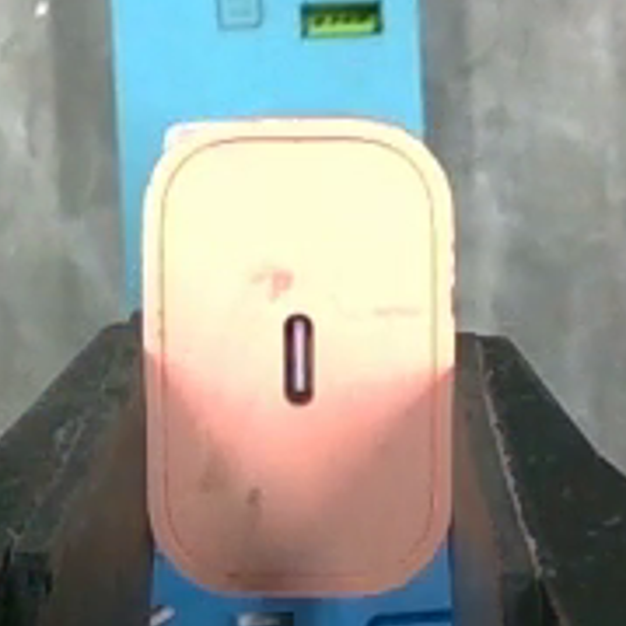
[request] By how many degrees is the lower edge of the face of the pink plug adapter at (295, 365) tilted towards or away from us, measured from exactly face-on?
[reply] 10° away
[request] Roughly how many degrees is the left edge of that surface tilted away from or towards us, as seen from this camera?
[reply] 3° away
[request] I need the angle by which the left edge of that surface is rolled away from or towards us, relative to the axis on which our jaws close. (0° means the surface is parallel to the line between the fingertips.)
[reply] 1° towards
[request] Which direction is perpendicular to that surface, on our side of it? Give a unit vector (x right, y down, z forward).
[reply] x=-0.04, y=0.15, z=-0.99
